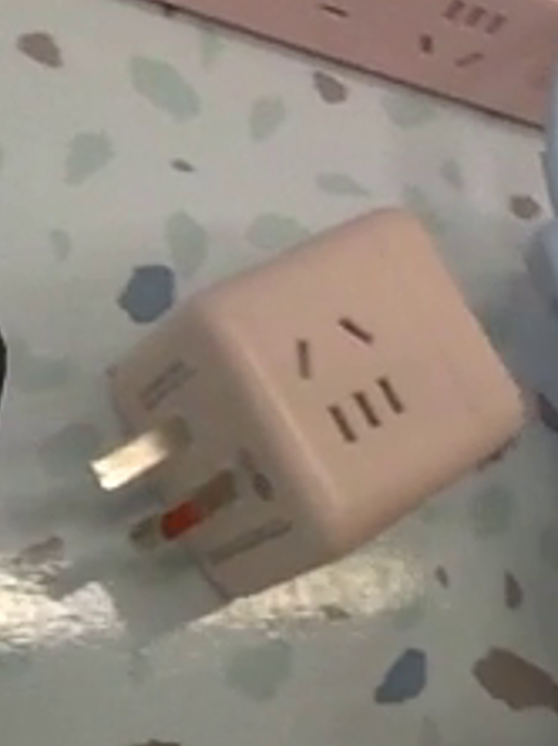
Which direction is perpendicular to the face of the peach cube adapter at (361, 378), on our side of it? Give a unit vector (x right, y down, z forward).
x=0.40, y=-0.28, z=-0.87
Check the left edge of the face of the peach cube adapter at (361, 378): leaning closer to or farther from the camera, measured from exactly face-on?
Closer to the camera
